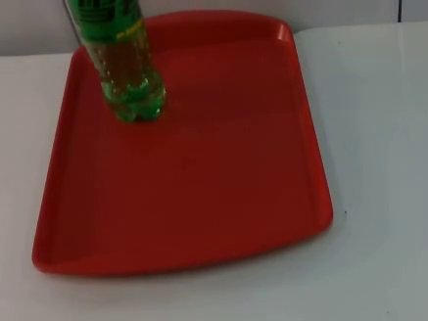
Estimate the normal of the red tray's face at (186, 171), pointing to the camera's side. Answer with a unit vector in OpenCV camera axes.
(-0.18, -0.74, -0.64)
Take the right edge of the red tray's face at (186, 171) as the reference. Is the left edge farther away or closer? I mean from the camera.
Farther away.
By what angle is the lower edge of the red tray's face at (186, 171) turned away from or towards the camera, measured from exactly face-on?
Towards the camera by 48 degrees.
